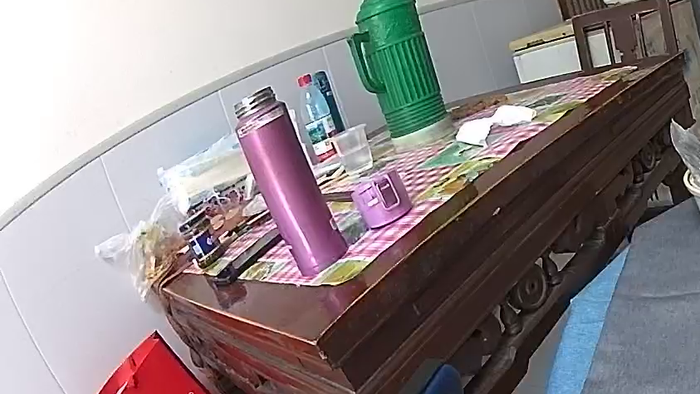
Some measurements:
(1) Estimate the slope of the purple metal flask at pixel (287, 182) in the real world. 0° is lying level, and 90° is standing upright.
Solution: 89°
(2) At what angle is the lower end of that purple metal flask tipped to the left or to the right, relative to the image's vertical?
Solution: to the right by 23°
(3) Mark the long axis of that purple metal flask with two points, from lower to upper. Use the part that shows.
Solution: (327, 269) and (253, 93)
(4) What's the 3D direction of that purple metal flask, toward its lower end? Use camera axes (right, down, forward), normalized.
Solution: (0.42, 0.89, 0.19)
